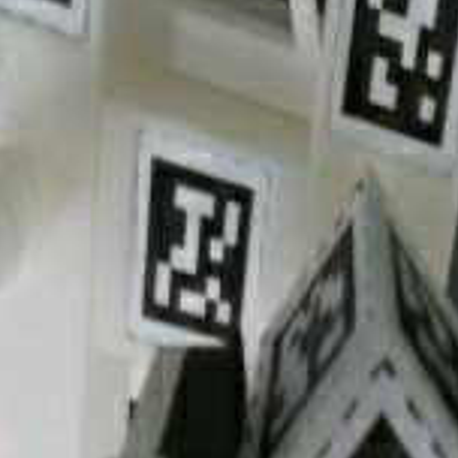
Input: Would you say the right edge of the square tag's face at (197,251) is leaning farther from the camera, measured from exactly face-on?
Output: no
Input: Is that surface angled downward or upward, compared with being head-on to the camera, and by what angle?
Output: 24° downward
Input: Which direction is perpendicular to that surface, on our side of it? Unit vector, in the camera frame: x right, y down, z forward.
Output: x=-0.19, y=0.38, z=-0.90
